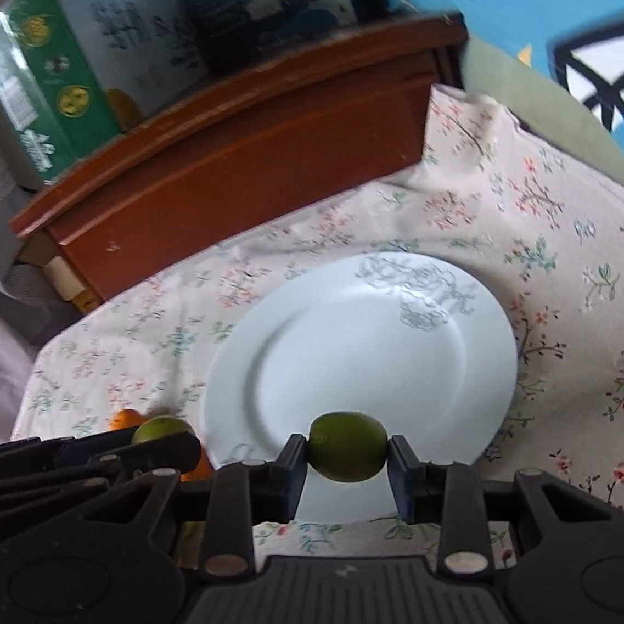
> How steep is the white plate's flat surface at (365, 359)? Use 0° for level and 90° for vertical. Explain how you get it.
Normal (right, down, forward): x=-0.35, y=-0.67, z=-0.66
Up: x=-0.37, y=-0.66, z=-0.65
Result: 1 deg
